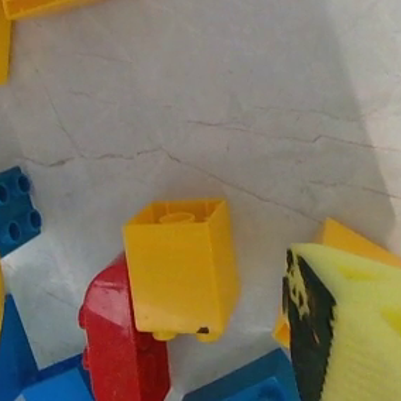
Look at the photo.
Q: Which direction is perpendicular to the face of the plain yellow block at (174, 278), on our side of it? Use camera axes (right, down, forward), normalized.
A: (-0.23, 0.24, -0.94)
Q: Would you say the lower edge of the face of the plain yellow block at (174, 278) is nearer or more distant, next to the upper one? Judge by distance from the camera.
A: More distant
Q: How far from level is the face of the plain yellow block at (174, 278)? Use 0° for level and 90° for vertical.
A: 2 deg
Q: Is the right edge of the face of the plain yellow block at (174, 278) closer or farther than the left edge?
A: Closer
